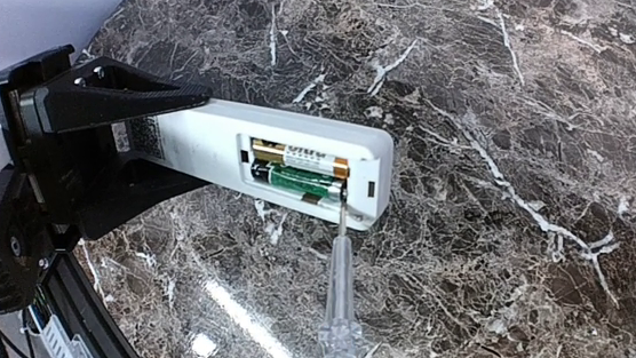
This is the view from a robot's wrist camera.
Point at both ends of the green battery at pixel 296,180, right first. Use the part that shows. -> 342,192 and 251,168
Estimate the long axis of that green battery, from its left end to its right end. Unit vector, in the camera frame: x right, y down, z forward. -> x=0.88, y=0.22, z=-0.43
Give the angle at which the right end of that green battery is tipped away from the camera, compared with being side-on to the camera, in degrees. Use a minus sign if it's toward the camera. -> -29
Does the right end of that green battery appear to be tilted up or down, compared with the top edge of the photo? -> down
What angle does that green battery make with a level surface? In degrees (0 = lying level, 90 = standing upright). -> 2 deg
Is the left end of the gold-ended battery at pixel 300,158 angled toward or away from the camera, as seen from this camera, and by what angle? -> away from the camera by 30 deg
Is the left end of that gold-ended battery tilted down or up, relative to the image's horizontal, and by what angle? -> up by 12 deg
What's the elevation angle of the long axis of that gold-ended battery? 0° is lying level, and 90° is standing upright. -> 3 deg
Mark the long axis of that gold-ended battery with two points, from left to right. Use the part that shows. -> 250,148 and 350,169
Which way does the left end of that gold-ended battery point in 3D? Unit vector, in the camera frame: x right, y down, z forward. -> x=-0.87, y=-0.20, z=0.45
